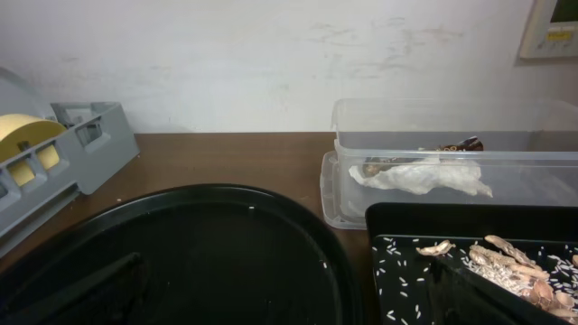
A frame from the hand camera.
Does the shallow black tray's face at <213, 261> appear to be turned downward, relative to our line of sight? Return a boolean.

false

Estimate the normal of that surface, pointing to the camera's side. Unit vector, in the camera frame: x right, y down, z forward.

[-0.06, -0.87, -0.50]

